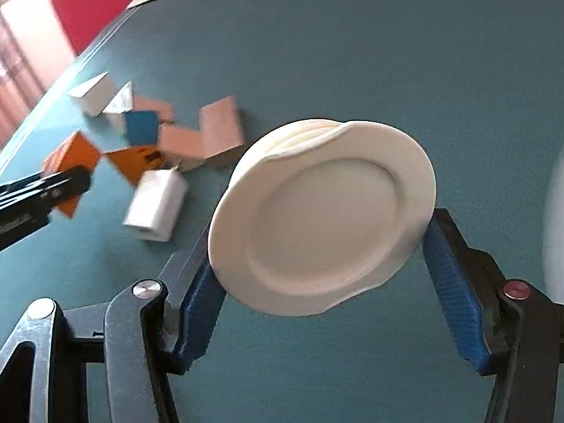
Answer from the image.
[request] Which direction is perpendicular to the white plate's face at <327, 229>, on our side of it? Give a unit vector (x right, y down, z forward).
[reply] (0.22, 0.47, -0.86)
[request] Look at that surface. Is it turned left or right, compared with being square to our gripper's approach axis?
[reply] Right.
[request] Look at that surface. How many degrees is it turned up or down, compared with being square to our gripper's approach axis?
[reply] 0 deg.
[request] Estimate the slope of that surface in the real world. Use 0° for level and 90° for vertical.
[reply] 70 deg.
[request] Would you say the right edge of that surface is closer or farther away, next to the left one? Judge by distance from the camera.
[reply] Farther away.
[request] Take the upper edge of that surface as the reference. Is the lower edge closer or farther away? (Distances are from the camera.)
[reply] Farther away.
